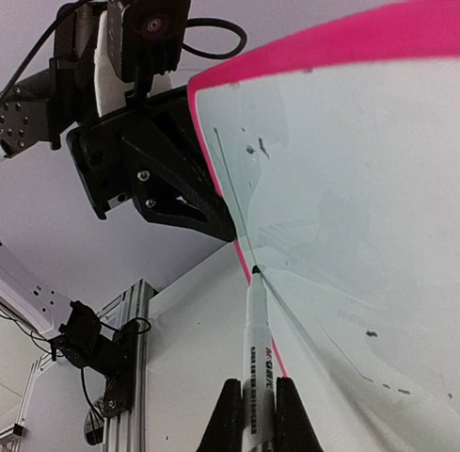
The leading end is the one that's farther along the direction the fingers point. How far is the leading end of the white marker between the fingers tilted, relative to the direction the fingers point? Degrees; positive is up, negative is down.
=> 5
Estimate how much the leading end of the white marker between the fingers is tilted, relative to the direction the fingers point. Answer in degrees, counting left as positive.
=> 1
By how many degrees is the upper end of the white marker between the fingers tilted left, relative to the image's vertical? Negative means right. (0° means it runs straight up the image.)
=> 1
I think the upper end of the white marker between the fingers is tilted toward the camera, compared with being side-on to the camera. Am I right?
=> no
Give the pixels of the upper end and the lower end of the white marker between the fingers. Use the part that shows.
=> (257, 266) and (260, 451)
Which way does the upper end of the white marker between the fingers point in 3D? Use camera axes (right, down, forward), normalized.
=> [0.06, -0.51, 0.86]
